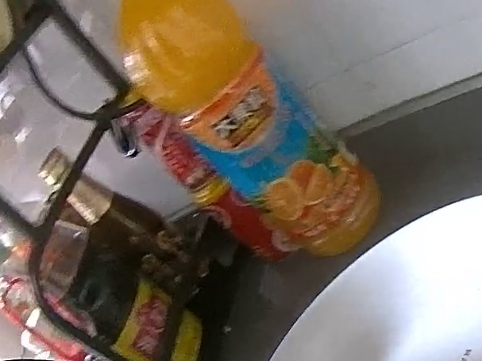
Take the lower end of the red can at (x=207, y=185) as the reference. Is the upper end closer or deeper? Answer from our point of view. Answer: closer
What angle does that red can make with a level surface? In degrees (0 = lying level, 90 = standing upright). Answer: 81 degrees
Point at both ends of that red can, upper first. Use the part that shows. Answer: (x=134, y=106) and (x=285, y=262)
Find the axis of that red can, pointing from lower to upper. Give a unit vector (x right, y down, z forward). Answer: (-0.69, -0.67, -0.26)
